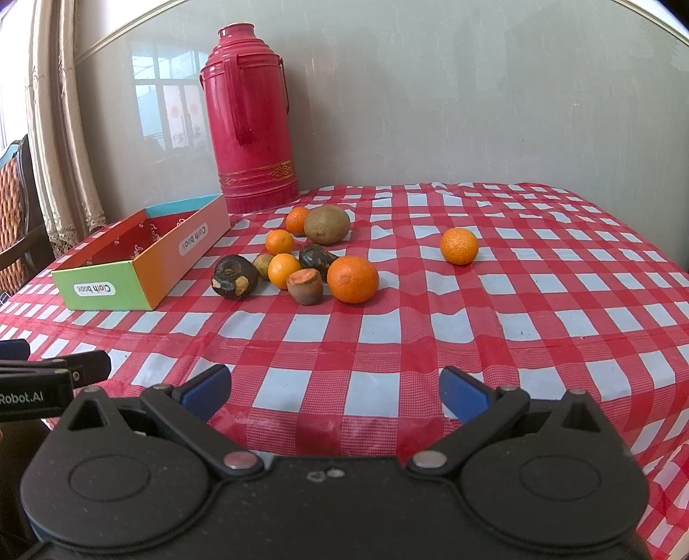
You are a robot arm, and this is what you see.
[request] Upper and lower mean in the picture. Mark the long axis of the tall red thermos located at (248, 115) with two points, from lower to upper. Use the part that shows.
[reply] (263, 210) and (238, 22)
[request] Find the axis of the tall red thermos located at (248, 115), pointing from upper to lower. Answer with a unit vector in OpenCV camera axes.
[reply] [0.07, 0.86, 0.50]
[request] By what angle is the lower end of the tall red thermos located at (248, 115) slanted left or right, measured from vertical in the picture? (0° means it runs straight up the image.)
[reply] 8° right.
